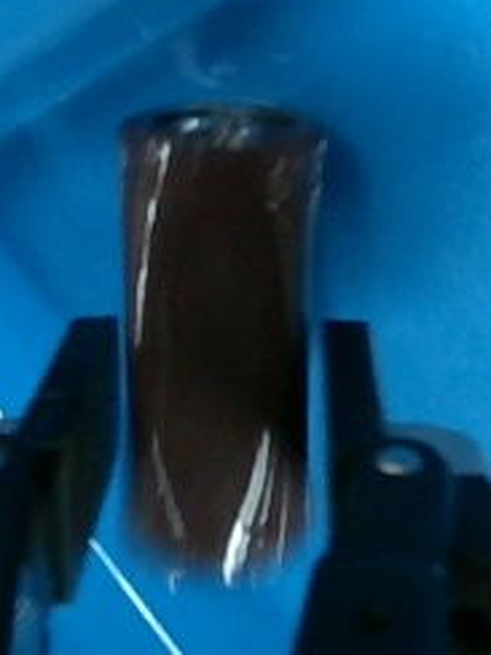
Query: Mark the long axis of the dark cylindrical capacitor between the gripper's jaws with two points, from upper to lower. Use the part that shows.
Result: column 234, row 107 and column 208, row 583
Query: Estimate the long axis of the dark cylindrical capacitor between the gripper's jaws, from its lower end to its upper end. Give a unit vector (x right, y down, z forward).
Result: (0.05, -0.94, -0.34)
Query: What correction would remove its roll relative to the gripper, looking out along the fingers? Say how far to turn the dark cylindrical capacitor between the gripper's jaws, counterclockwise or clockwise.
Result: Turn it counterclockwise by 4 degrees
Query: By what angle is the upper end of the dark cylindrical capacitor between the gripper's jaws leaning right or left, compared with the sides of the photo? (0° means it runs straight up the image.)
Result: Right by 3 degrees
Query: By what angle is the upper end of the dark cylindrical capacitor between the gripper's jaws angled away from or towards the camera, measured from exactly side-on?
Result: Towards the camera by 21 degrees
